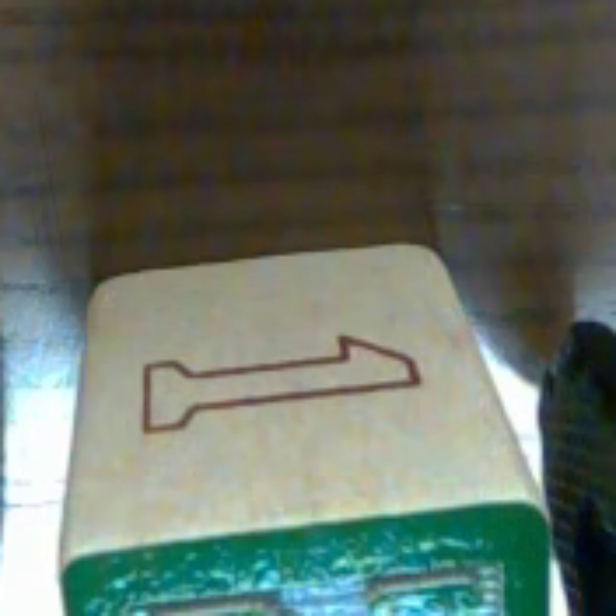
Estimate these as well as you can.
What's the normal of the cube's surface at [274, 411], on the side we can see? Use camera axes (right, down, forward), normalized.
x=-0.07, y=-0.82, z=-0.56
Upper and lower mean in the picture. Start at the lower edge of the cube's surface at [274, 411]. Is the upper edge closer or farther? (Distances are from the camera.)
farther
